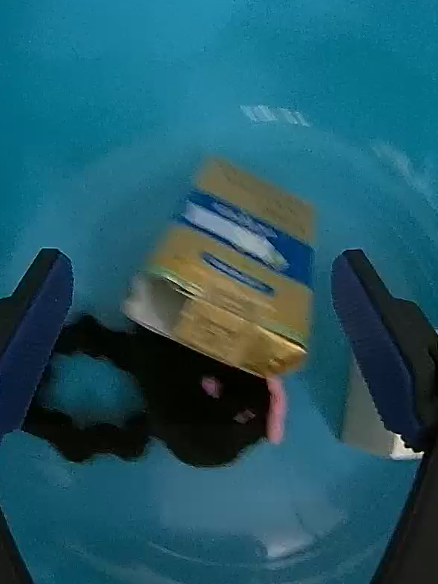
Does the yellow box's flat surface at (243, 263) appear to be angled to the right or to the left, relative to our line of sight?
to the right

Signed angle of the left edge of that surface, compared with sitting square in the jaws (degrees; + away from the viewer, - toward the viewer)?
-21

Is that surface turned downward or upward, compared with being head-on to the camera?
upward

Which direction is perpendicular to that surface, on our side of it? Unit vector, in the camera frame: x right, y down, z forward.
(0.39, -0.60, -0.70)

